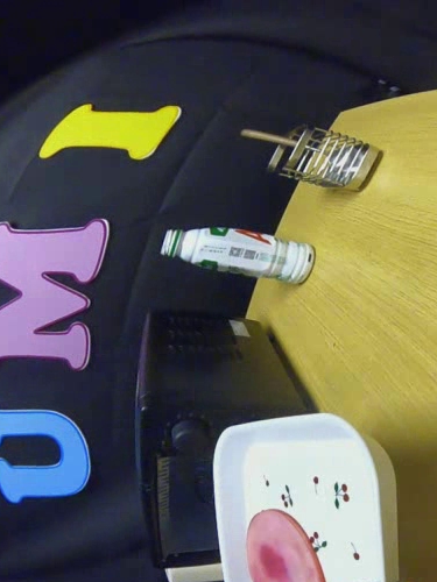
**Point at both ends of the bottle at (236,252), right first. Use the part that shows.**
(311,266) and (162,242)

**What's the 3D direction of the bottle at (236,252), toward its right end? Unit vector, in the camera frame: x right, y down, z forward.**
x=0.98, y=0.17, z=0.13

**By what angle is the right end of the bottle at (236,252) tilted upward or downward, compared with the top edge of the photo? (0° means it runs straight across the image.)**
9° downward

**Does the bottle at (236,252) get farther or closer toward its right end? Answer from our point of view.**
Farther

